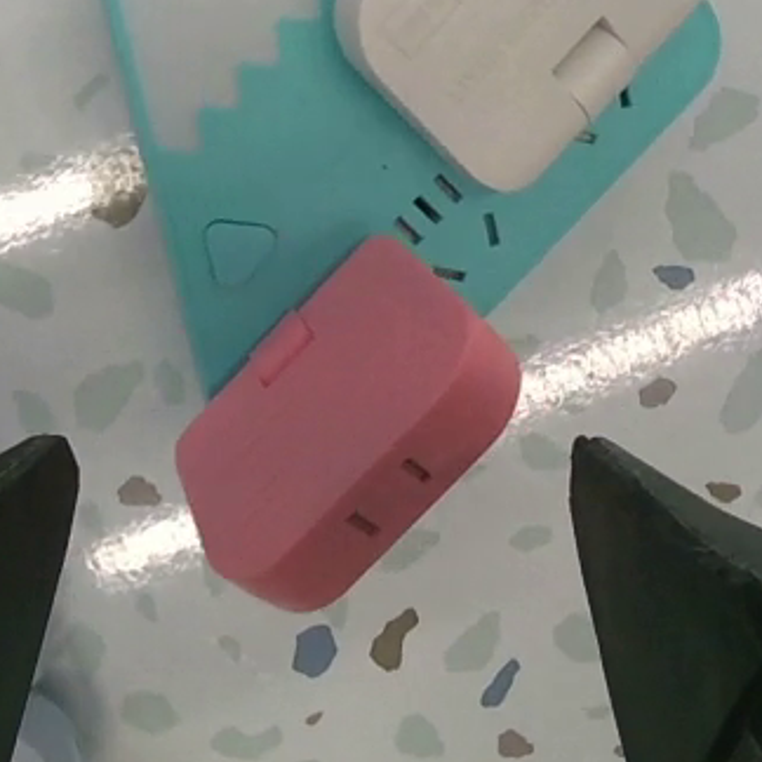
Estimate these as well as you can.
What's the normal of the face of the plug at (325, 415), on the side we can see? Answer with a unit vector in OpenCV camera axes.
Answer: (-0.62, -0.51, -0.60)
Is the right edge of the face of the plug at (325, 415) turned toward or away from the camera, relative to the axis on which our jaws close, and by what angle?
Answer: 40° toward
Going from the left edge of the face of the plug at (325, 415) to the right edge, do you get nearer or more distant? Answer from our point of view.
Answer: nearer
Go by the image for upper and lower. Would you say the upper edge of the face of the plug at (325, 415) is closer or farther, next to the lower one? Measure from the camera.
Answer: farther
